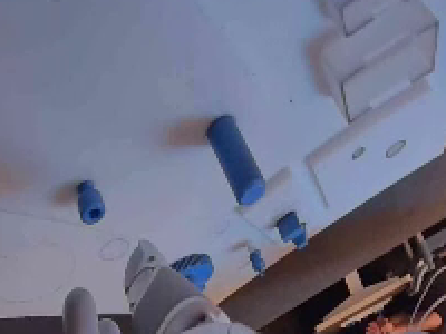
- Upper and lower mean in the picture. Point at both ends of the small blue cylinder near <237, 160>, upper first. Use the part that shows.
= <216, 120> and <256, 200>
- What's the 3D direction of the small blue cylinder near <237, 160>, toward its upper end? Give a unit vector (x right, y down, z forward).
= [-0.41, -0.71, 0.58]
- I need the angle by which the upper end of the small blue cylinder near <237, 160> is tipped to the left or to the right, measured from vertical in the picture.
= 27 degrees to the left
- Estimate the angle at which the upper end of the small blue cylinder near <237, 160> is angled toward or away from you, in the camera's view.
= 35 degrees away from me
